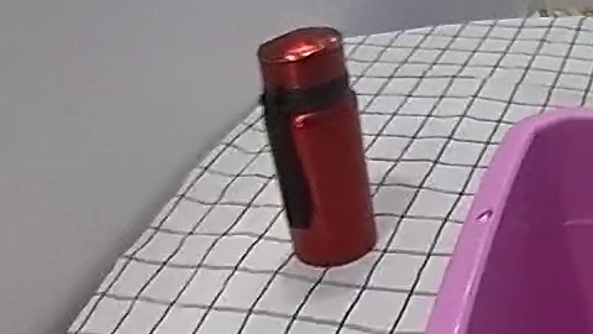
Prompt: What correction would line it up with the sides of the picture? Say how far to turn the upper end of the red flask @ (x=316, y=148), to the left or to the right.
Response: Turn it to the right by 12 degrees

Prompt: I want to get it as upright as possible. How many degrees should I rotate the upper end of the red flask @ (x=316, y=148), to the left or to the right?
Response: Turn it to the right by 1 degree

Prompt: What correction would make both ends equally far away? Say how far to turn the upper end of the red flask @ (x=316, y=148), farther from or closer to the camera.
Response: Turn it farther from the camera by 25 degrees

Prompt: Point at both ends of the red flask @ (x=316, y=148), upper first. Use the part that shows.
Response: (x=293, y=30) and (x=342, y=266)

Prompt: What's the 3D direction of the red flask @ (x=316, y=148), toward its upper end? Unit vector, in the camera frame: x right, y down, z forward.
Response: x=-0.22, y=-0.88, z=-0.43

